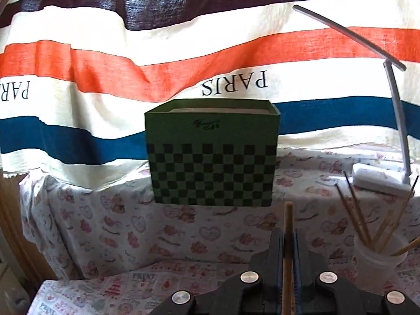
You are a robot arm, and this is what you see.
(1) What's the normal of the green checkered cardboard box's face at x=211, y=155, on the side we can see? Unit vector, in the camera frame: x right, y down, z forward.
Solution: (-0.14, 0.38, -0.91)
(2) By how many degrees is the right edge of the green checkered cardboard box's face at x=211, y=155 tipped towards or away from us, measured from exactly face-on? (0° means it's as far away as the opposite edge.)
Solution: 9 degrees towards us
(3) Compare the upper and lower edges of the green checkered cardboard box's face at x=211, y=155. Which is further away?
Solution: The lower edge
